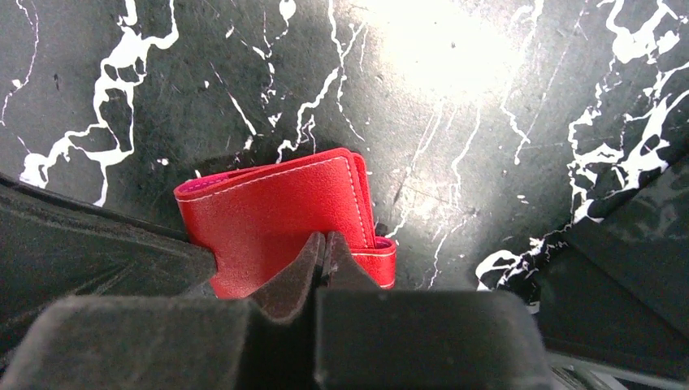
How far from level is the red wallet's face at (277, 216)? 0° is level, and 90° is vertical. 3°
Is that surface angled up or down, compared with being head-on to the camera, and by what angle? 25° down
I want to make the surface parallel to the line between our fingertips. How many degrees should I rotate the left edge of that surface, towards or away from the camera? turn it 3° away from the camera
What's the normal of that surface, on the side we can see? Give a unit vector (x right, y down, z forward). [0.06, 0.37, -0.93]
